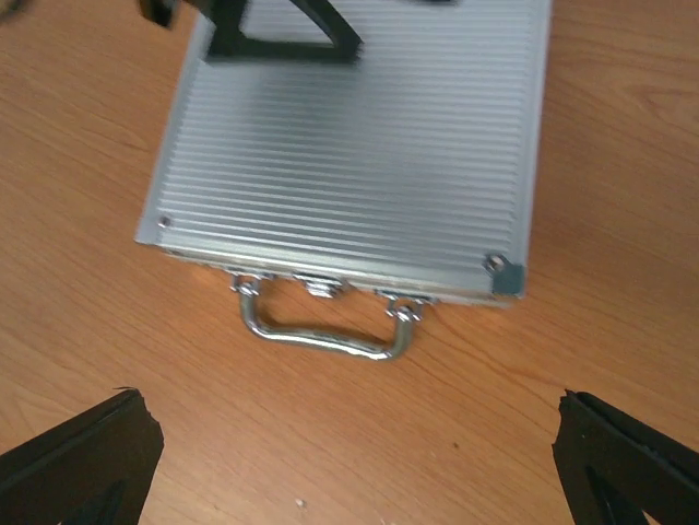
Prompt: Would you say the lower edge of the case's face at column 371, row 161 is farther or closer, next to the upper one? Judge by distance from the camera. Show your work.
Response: Normal (right, down, forward): x=-0.16, y=-0.22, z=-0.96
Result: closer

